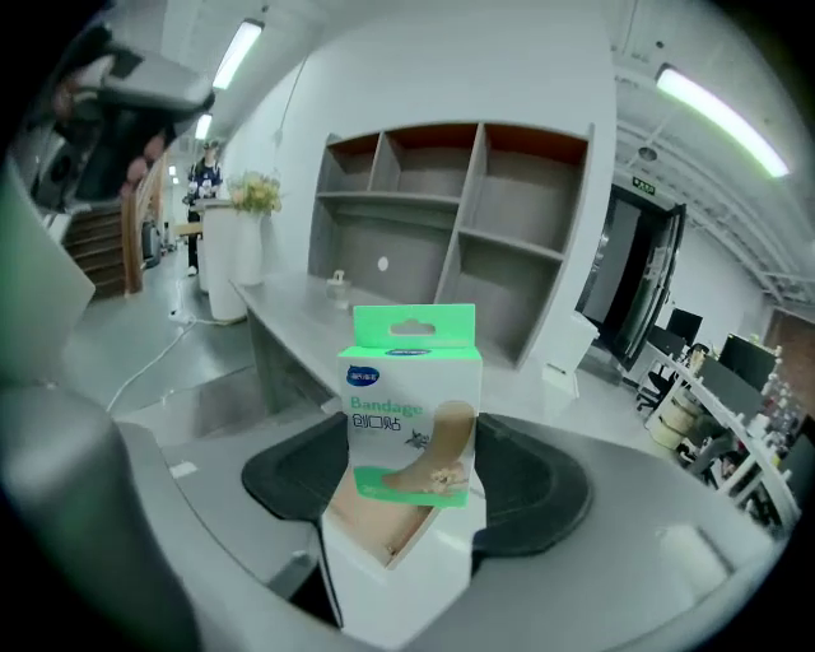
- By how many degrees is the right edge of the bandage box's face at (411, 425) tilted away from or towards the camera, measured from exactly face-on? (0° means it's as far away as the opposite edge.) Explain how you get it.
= Normal (right, down, forward): (-0.10, 0.10, -0.99)
Result: Towards by 6°
